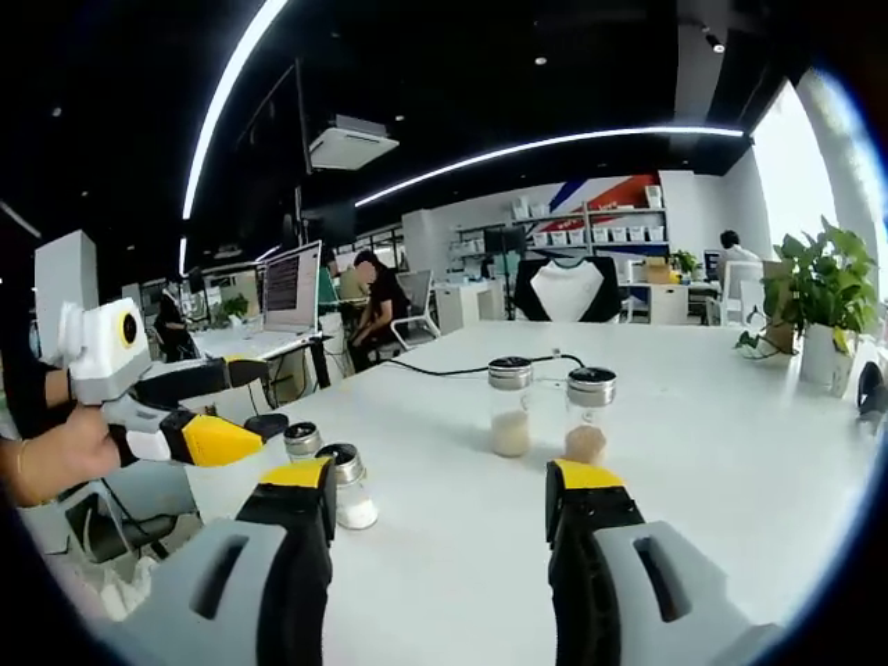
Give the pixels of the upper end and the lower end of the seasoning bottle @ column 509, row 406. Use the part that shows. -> column 508, row 357 and column 509, row 456
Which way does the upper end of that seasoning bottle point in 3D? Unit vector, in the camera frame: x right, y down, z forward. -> (-0.10, -0.97, -0.22)
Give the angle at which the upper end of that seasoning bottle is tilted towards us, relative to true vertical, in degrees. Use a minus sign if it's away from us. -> 0
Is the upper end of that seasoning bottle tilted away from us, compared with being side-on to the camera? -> Nope.
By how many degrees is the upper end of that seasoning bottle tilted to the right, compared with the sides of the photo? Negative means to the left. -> 0
